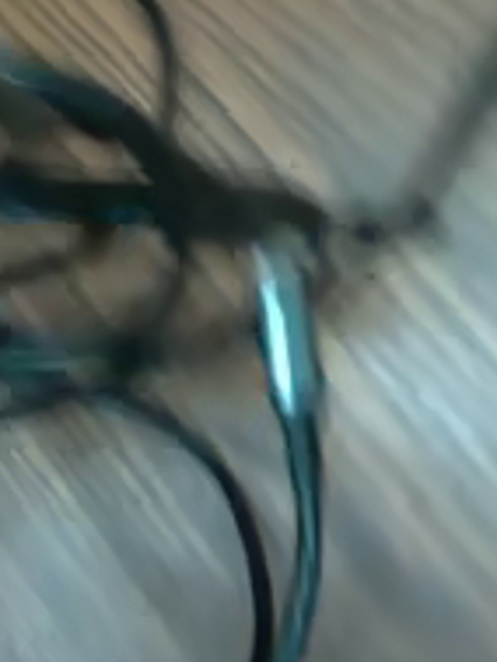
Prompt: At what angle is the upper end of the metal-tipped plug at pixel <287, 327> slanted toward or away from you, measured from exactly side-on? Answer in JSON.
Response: {"direction": "away", "degrees": 6}

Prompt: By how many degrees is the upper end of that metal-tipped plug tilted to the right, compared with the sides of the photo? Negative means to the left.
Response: -7

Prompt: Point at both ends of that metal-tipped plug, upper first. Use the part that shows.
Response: <275, 237> and <299, 419>

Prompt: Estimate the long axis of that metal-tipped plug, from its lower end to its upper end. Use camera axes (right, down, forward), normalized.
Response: (-0.11, -0.99, 0.11)

